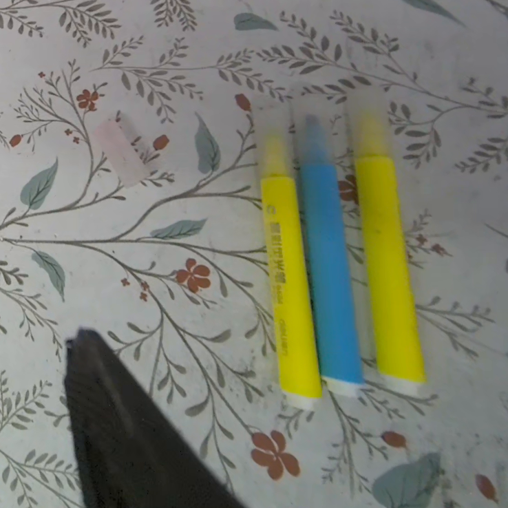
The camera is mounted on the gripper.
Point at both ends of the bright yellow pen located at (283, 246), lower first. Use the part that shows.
(302, 408) and (267, 106)
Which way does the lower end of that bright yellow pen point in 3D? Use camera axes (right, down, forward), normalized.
(0.01, 0.99, -0.11)
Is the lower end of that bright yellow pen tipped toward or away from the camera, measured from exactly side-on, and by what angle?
Toward the camera by 7 degrees.
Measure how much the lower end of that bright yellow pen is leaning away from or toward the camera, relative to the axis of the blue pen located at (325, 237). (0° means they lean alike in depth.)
0 degrees.
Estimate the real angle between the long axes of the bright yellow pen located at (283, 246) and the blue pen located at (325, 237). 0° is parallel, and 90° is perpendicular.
2 degrees.
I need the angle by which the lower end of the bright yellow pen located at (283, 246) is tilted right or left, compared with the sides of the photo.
Right by 7 degrees.
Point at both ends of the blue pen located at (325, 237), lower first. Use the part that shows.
(341, 395) and (310, 98)
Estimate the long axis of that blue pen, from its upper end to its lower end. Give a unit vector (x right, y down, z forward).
(-0.03, 0.99, -0.11)
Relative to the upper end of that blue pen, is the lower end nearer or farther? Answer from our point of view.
Nearer.
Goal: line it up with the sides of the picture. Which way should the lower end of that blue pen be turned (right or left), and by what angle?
Turn it left by 6 degrees.
